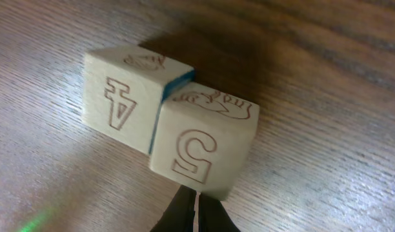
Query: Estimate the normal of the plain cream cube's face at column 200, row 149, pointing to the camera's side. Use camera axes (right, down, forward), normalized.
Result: (-0.28, 0.36, -0.89)
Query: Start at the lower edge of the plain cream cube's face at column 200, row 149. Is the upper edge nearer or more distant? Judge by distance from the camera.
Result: nearer
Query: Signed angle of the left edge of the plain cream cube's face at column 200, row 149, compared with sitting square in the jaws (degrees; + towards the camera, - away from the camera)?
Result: -17
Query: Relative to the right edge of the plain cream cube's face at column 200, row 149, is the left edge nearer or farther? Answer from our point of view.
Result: farther
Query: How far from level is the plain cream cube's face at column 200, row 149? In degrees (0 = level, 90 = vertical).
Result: 1°
